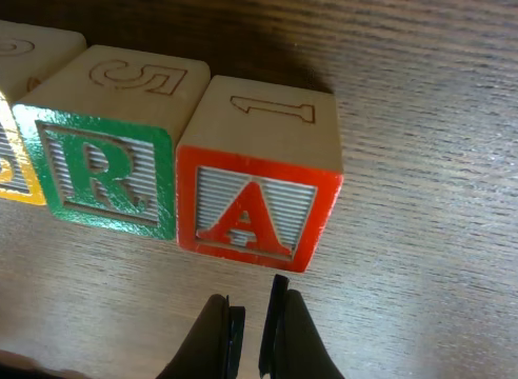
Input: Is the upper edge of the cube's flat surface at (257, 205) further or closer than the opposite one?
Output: closer
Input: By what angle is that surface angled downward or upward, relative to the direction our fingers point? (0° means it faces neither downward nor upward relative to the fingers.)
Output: 17° down
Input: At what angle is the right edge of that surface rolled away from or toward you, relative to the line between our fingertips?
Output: 7° toward
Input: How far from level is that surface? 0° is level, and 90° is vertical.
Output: 2°
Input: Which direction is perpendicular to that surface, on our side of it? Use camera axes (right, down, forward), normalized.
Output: (-0.08, 0.66, -0.75)
